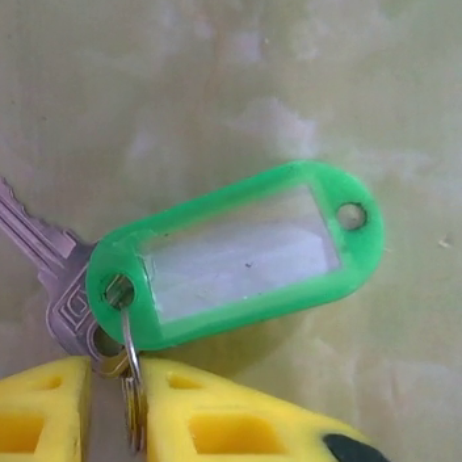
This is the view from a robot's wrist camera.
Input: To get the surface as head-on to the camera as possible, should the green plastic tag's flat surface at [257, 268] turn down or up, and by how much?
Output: turn it 5° down
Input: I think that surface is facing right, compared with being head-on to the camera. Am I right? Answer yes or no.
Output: no
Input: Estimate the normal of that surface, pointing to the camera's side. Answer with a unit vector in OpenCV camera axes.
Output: (-0.19, -0.15, -0.97)
